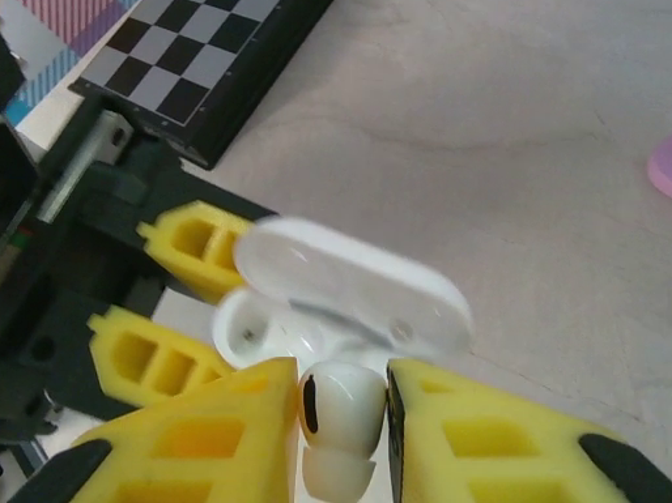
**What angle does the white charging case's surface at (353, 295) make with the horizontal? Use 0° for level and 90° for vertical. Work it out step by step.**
Normal (right, down, forward): (-0.30, 0.55, -0.78)
Up: (-0.29, -0.33, -0.90)
Result: 53°.

